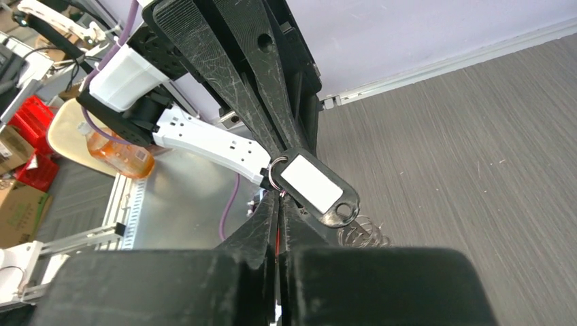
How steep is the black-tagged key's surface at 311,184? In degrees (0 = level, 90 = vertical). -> 6°
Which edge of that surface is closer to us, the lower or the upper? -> Lower
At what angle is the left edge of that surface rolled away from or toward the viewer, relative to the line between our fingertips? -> 21° away
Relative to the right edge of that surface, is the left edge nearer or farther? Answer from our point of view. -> Farther
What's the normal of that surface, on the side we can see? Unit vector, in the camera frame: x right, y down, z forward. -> [-0.35, -0.44, -0.83]
